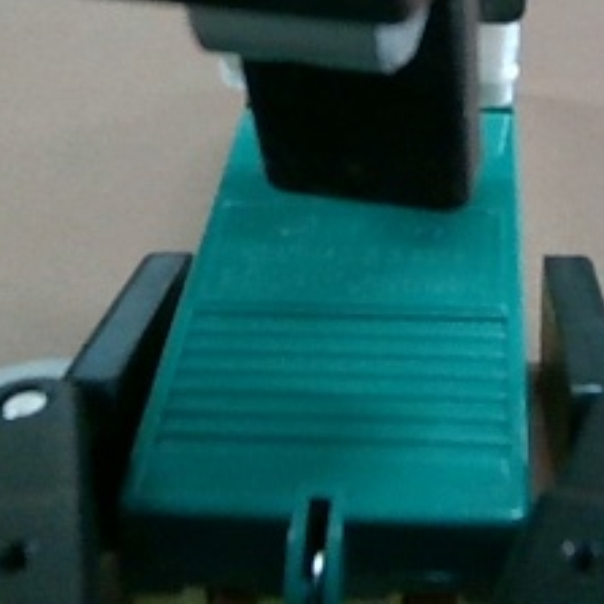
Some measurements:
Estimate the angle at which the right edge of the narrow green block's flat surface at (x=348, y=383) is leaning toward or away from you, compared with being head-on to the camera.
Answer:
toward by 4 degrees
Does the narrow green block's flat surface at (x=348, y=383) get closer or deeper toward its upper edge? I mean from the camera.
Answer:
deeper
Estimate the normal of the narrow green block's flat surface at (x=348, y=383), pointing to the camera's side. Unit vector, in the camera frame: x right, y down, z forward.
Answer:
[-0.08, -0.67, -0.73]
